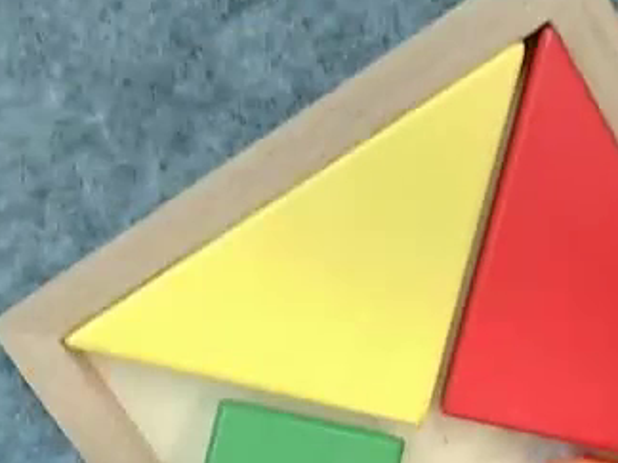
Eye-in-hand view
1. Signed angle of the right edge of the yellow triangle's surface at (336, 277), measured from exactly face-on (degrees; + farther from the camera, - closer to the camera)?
-3
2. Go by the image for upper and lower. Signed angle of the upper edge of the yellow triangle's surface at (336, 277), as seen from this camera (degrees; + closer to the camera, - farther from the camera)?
3
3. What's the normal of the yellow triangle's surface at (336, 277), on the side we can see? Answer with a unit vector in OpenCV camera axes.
(-0.08, 0.00, -1.00)
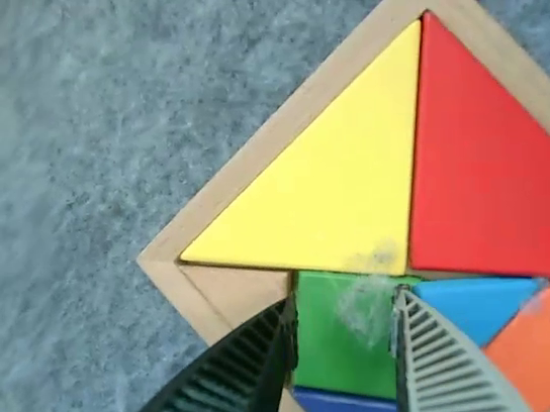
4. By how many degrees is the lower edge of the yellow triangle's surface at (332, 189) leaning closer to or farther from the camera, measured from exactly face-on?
Closer by 2 degrees
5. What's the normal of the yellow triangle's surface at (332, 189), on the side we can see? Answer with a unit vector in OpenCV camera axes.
(-0.31, 0.01, -0.95)
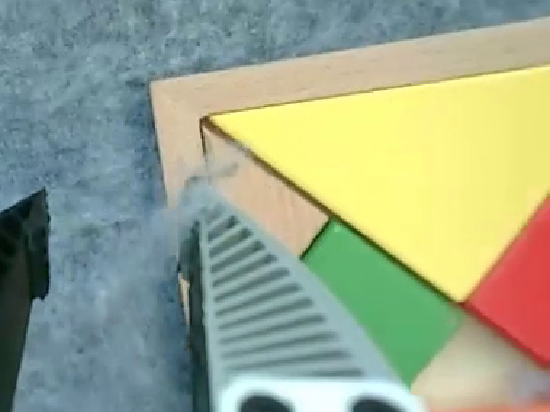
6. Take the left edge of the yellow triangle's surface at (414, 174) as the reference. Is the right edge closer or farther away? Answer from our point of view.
Farther away
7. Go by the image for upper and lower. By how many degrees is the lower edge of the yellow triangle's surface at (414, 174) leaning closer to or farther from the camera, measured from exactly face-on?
Farther by 6 degrees
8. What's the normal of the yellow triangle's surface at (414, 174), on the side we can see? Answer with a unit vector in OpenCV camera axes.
(0.19, 0.15, -0.97)
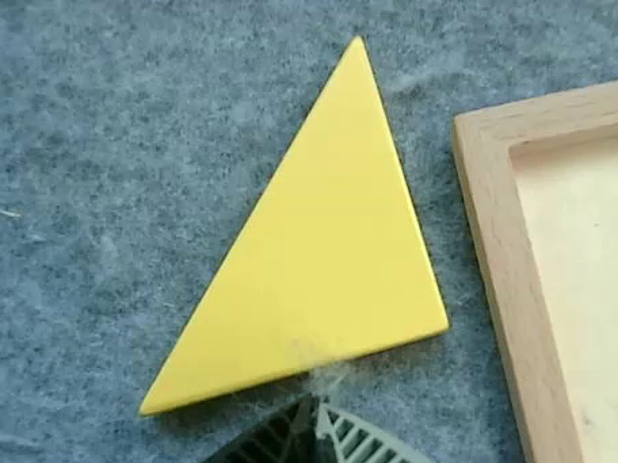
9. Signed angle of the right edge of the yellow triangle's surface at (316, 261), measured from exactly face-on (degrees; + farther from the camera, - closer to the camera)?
-5
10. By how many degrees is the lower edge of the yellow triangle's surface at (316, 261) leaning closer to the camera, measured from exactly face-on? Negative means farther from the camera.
12
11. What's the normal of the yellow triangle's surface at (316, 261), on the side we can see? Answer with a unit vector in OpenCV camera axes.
(-0.10, -0.25, -0.96)
